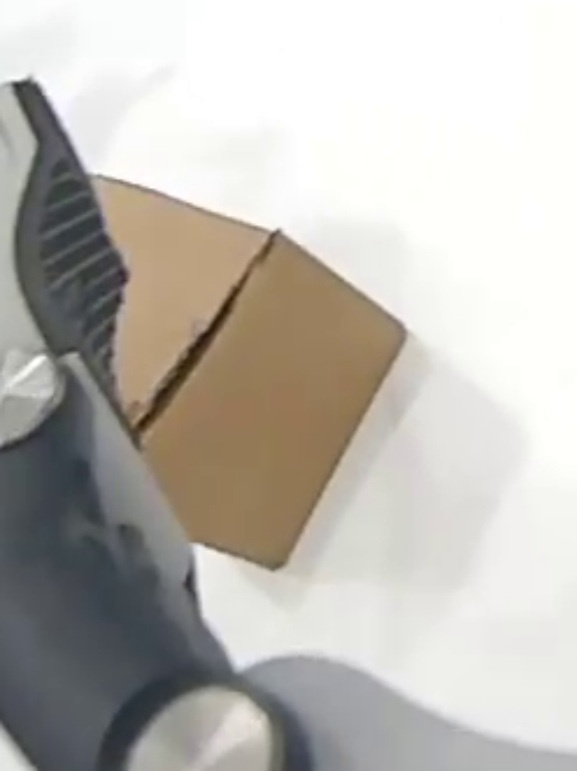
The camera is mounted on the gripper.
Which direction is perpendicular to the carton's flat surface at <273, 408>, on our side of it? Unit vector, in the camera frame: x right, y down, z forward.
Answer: [0.65, 0.37, -0.66]
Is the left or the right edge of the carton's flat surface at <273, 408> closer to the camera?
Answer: left
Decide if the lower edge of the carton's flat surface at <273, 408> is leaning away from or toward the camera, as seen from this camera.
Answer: away
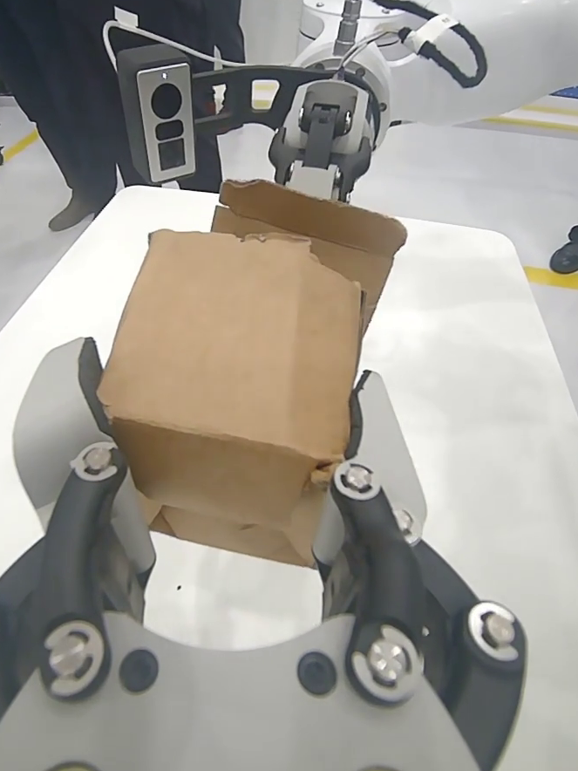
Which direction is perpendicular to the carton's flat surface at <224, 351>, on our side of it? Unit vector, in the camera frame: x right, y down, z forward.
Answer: [0.11, -0.39, -0.91]
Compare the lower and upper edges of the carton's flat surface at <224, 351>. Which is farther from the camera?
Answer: upper
